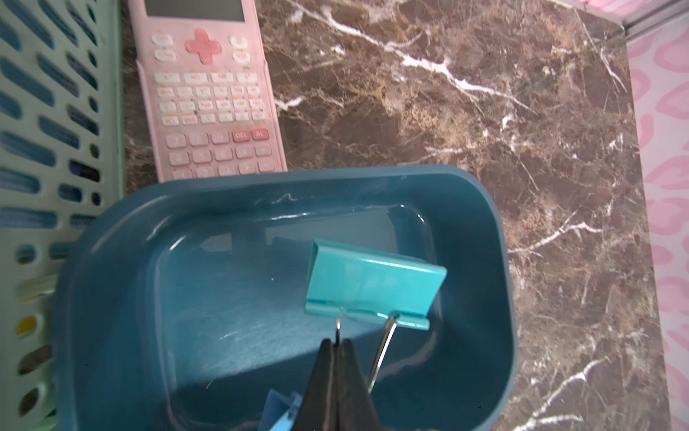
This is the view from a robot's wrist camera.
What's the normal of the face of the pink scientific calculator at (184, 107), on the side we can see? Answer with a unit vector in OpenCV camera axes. x=0.36, y=-0.11, z=-0.93
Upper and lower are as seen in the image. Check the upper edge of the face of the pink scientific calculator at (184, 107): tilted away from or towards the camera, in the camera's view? away
